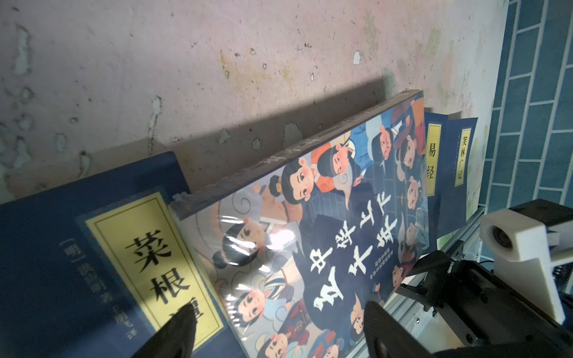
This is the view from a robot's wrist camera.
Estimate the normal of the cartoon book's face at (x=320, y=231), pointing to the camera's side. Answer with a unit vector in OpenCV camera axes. (0.58, 0.07, -0.81)
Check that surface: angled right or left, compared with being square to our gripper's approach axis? Right
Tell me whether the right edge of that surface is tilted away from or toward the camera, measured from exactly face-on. Away from the camera
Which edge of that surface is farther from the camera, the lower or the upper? The lower edge
